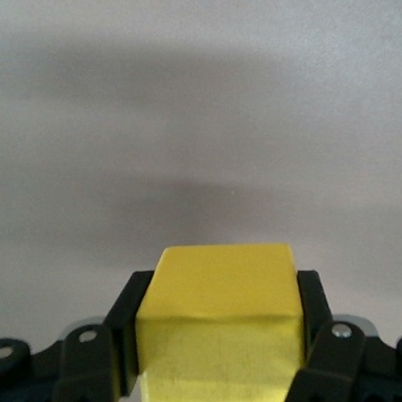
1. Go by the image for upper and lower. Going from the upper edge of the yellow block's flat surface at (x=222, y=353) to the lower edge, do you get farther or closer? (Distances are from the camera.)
Farther
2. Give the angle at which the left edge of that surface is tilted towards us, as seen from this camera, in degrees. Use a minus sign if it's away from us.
-4
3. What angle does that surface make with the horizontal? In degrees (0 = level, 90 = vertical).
4 degrees
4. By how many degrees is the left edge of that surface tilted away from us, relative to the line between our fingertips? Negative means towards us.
0
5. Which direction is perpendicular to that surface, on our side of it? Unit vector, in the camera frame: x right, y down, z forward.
(-0.11, 0.25, -0.96)
